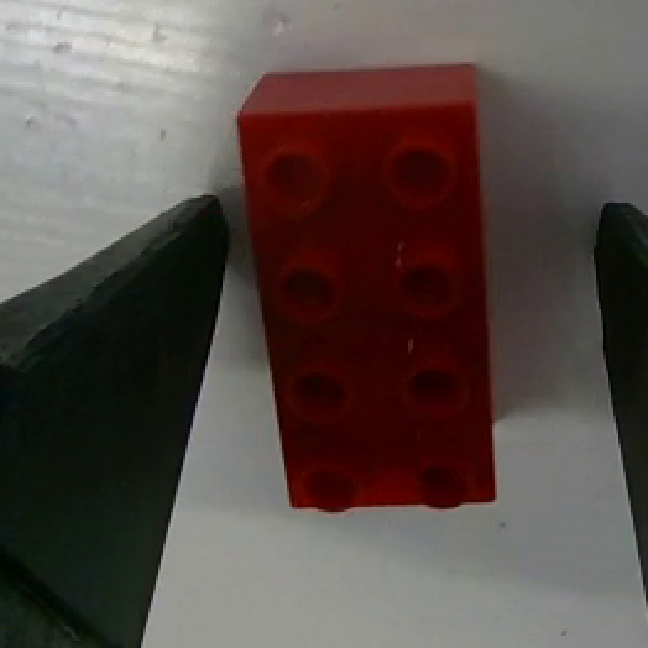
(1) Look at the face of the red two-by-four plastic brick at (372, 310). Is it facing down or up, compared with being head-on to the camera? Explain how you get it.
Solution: Normal (right, down, forward): (-0.14, 0.51, -0.85)
Result: Down
